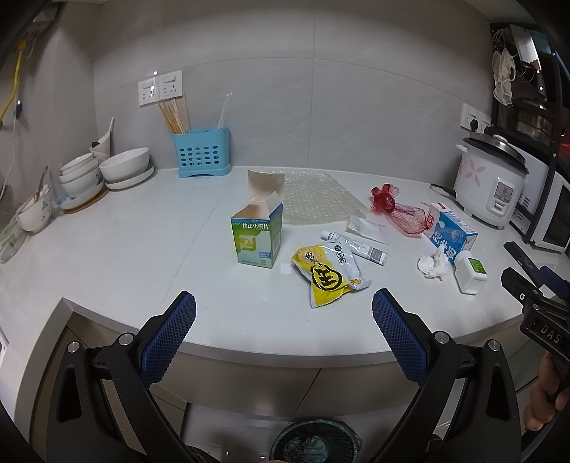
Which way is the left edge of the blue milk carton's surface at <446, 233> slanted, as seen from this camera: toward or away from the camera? away from the camera
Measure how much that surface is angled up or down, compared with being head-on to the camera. 3° down
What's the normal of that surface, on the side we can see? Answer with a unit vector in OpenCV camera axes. x=-0.99, y=0.04, z=-0.15
